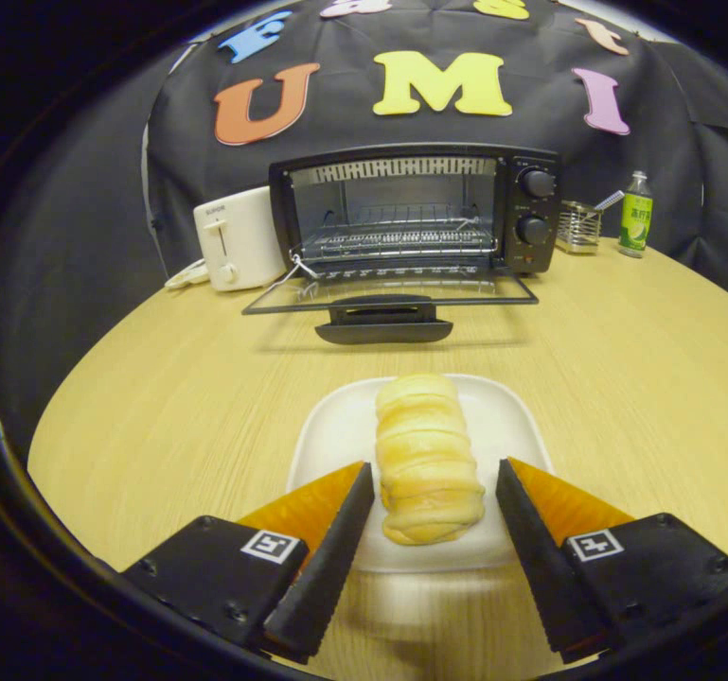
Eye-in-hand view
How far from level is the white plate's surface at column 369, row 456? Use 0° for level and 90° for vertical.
0°
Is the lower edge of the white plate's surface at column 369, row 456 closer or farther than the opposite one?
Closer
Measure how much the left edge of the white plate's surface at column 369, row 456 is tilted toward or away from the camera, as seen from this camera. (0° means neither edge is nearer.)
11° away
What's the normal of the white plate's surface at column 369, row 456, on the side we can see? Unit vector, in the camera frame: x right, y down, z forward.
[-0.15, -0.80, -0.58]
